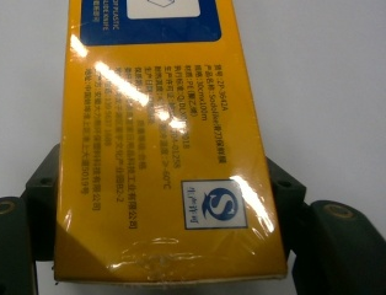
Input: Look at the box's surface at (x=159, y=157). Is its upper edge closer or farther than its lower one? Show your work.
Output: Normal (right, down, forward): (0.22, -0.29, -0.93)
Result: Farther
